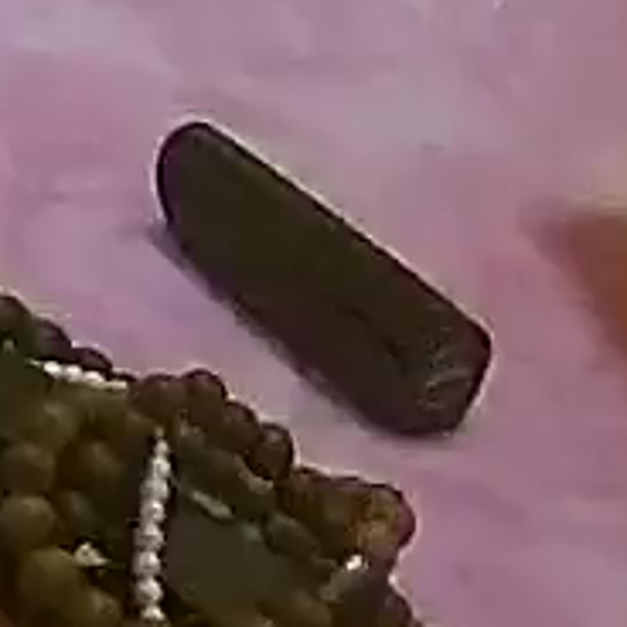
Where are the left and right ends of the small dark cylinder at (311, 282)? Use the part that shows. (154, 149) and (466, 418)
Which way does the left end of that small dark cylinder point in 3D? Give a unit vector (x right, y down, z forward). [-0.61, -0.53, 0.58]
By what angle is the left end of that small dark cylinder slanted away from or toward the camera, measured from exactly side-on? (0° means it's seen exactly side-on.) Away by 37°.
